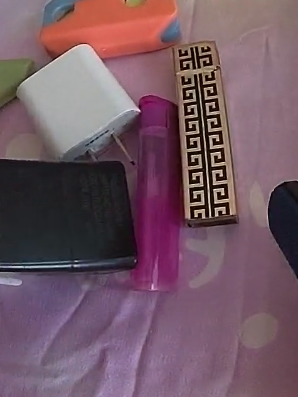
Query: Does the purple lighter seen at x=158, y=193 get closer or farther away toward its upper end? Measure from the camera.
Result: farther away
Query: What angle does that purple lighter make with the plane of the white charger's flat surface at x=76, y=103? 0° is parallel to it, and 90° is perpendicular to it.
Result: 0 deg
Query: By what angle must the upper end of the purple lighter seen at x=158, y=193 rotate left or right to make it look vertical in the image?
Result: turn it left by 1 deg
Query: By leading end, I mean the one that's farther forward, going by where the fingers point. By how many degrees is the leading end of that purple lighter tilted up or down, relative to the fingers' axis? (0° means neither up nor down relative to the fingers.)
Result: up by 45 deg
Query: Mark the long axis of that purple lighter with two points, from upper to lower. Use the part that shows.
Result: x=158, y=95 and x=155, y=290
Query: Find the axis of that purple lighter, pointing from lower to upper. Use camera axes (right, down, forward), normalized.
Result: x=0.02, y=-0.98, z=0.19
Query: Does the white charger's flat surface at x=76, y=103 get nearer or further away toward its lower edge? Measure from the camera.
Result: nearer
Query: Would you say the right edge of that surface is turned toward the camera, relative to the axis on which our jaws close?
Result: yes
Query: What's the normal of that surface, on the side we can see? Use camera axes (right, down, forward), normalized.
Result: x=-0.10, y=-0.19, z=-0.98
